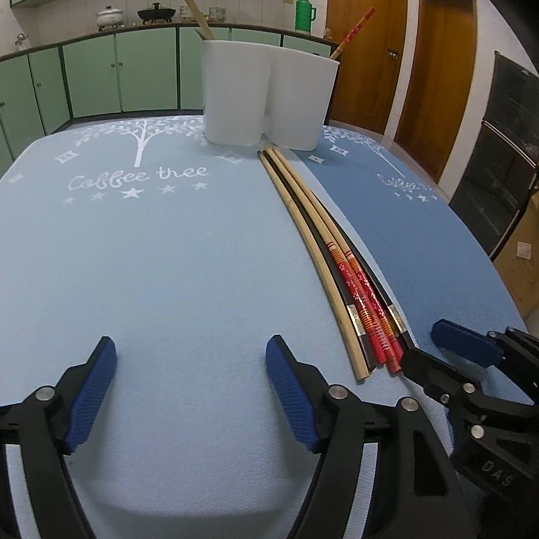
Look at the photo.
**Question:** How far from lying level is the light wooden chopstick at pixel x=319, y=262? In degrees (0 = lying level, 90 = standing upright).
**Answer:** 0 degrees

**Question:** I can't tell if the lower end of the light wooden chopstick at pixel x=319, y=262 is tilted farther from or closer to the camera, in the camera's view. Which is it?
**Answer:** closer

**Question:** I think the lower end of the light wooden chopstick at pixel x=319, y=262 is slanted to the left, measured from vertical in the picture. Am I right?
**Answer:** no

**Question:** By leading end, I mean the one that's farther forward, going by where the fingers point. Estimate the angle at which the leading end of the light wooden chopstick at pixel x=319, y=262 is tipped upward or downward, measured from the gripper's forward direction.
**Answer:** 35 degrees up

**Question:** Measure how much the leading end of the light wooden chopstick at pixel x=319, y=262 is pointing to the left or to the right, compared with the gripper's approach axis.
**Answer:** 4 degrees left

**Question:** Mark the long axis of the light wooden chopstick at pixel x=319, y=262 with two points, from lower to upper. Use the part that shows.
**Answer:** x=363, y=379 and x=259, y=152

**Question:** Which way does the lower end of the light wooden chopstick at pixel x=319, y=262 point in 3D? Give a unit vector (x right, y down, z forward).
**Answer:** x=0.25, y=0.77, z=-0.59

